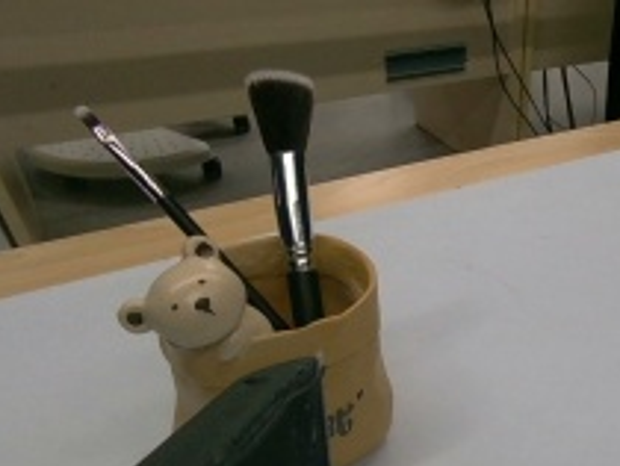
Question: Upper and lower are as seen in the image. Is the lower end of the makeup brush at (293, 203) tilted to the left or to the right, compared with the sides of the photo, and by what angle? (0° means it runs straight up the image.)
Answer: To the right by 7°.

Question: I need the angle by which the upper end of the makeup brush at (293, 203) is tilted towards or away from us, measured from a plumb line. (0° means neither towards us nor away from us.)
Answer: Away from us by 32°.

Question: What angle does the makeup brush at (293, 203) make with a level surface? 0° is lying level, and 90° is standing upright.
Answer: 58°.

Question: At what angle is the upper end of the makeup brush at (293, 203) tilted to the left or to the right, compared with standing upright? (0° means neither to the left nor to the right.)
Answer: To the right by 3°.

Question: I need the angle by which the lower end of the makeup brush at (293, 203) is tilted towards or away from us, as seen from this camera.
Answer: Towards us by 6°.

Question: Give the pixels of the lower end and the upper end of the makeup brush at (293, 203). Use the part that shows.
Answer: (308, 322) and (276, 72)

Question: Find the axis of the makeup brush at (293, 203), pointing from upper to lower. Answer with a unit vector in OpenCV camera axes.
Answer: (0.10, 0.99, -0.06)

